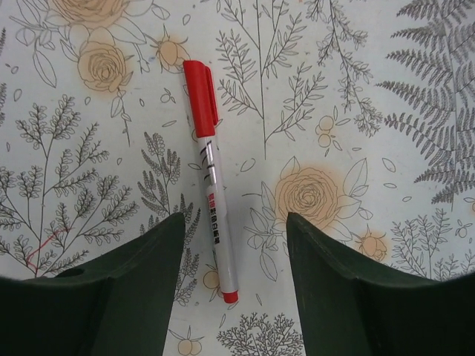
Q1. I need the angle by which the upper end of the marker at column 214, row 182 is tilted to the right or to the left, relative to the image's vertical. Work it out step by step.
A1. Ends: upper column 196, row 59; lower column 231, row 303
Result: Left by 8 degrees

